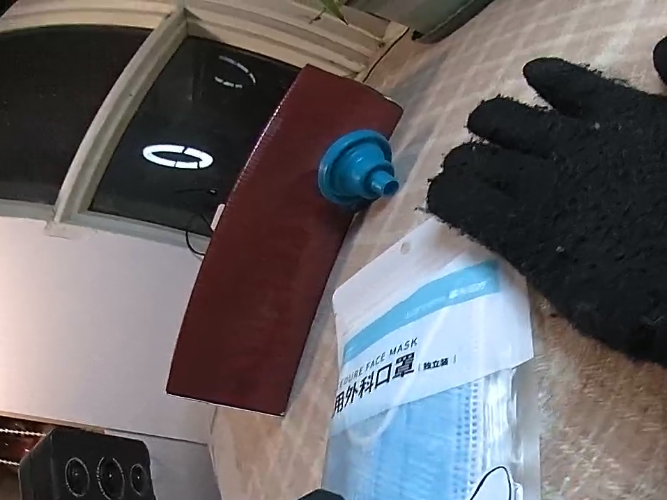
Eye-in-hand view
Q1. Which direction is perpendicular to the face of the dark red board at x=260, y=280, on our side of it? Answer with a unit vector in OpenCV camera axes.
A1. [0.35, -0.10, -0.93]

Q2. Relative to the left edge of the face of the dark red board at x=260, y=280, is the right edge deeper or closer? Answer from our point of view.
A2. deeper

